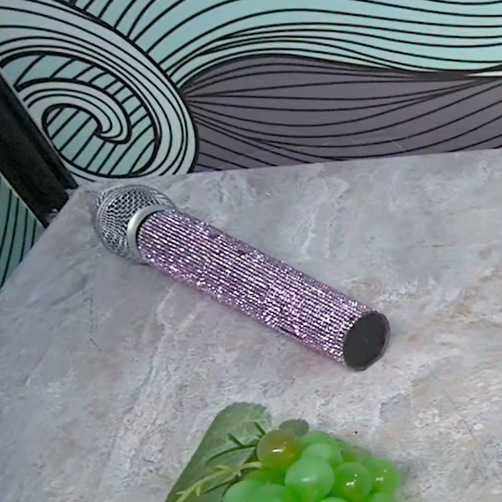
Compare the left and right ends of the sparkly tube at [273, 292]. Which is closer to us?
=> right
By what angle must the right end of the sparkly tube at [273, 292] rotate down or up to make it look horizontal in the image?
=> turn it up by 27 degrees
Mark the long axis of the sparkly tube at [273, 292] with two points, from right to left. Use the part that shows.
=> [384, 349] and [137, 223]
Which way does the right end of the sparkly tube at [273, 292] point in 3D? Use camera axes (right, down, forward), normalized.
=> [0.58, 0.29, -0.76]
